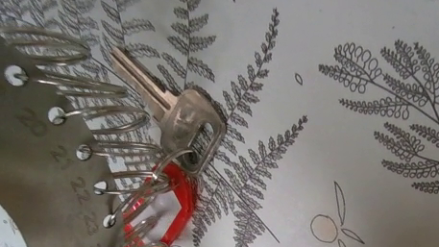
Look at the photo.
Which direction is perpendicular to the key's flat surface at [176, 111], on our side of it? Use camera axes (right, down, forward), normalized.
x=-0.63, y=0.00, z=-0.78

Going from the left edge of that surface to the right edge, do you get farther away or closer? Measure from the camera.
Closer.

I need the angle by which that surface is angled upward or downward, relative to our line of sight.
Upward by 1 degree.

